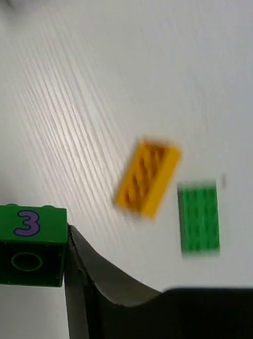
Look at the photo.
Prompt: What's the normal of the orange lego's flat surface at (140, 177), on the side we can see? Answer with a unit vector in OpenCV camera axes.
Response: (-0.28, -0.33, -0.90)

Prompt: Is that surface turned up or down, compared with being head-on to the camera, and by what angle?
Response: 19 degrees up

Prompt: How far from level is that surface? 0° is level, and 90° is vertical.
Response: 36 degrees

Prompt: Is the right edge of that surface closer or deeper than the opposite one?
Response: closer

